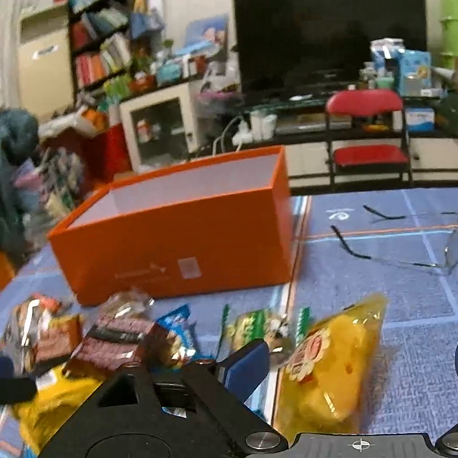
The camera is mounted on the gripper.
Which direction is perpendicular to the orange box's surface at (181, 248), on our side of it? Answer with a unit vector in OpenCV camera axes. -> x=-0.18, y=0.46, z=-0.87
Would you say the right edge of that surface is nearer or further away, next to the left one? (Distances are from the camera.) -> nearer
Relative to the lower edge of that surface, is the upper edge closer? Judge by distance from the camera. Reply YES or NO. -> YES
